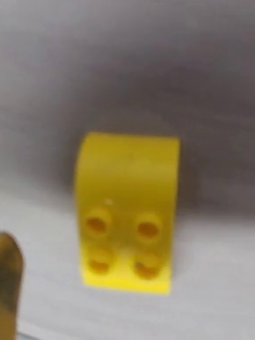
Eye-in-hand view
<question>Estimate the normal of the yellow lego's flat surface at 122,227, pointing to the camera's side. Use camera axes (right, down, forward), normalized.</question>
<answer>(-0.16, 0.31, -0.94)</answer>
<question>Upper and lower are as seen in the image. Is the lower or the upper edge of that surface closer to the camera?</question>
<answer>the upper edge</answer>
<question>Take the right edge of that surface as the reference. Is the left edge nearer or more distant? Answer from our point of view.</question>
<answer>more distant</answer>
